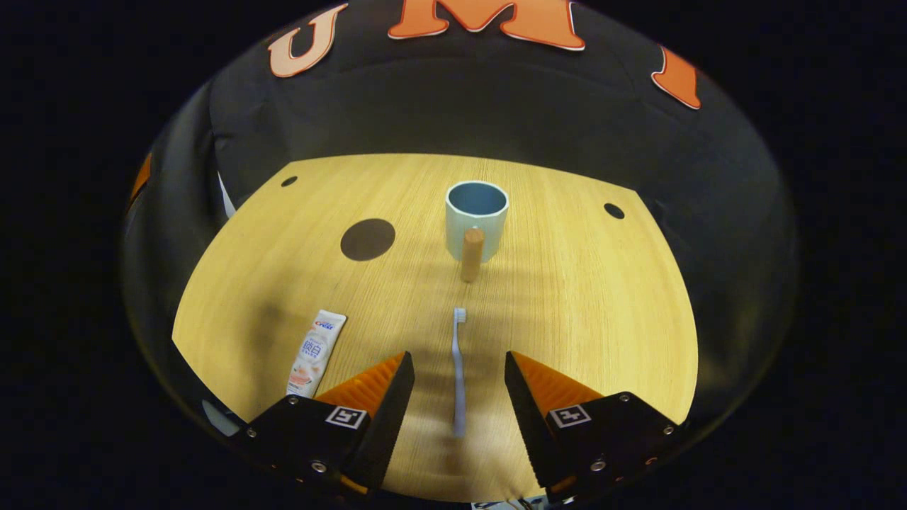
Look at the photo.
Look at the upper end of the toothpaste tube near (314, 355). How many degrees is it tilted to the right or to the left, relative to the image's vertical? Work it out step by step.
Ends: upper (335, 310); lower (298, 400)
Result: to the right by 22 degrees
